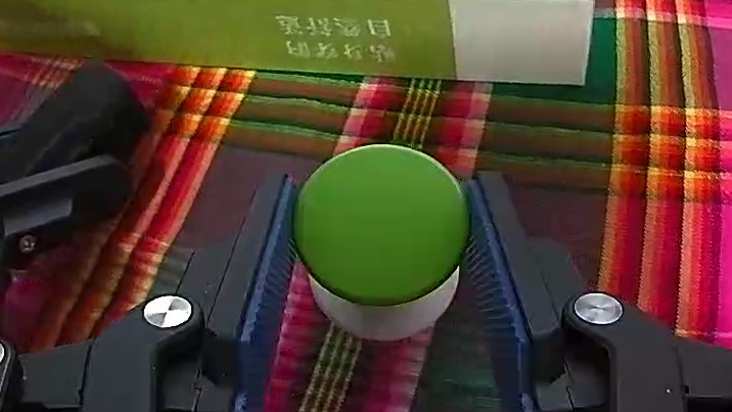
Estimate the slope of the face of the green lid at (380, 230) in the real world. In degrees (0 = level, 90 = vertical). 6°
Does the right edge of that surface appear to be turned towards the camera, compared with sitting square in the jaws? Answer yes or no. Yes
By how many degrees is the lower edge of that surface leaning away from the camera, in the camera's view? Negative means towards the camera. -21
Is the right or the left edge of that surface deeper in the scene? The left edge
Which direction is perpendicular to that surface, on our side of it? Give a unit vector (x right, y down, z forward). [-0.16, -0.39, -0.91]
